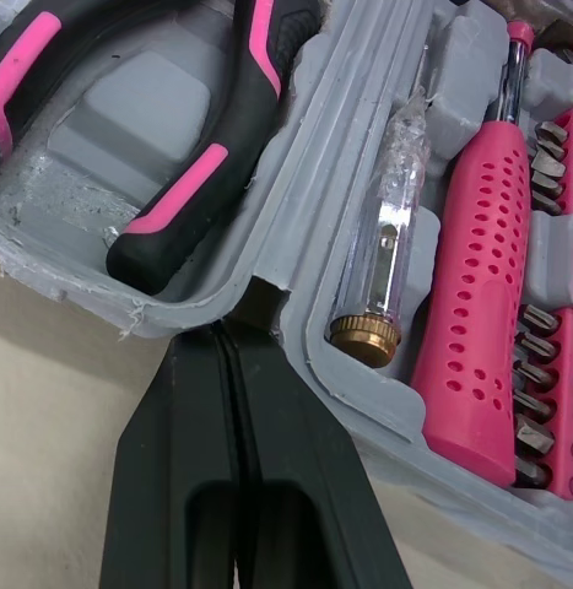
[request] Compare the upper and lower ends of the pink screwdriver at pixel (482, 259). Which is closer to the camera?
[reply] Lower.
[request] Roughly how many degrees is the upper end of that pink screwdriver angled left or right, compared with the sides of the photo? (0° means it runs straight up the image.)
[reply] Right by 9 degrees.
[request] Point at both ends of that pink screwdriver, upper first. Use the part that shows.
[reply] (518, 21) and (448, 472)
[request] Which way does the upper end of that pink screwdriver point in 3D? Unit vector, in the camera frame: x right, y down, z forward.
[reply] [0.30, -0.78, 0.55]
